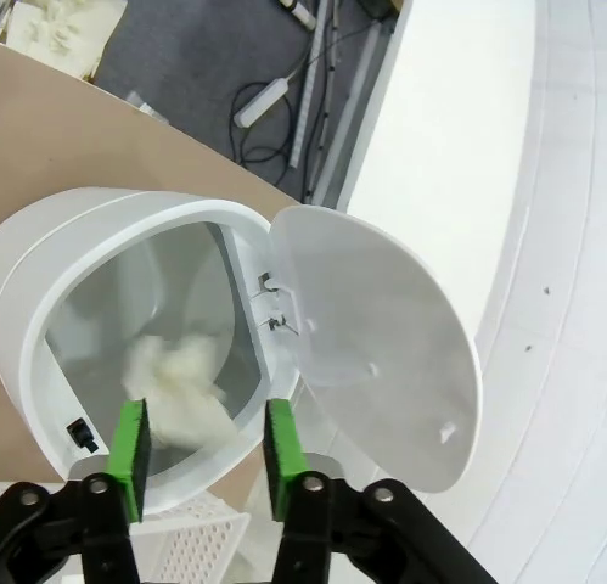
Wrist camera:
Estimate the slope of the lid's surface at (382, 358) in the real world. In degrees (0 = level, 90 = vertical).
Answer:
76 deg
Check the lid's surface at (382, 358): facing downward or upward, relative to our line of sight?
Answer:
Downward
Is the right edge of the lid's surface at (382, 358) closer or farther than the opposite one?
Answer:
Closer
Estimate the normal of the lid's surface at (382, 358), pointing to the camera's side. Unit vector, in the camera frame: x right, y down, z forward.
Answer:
(-0.82, 0.39, -0.43)
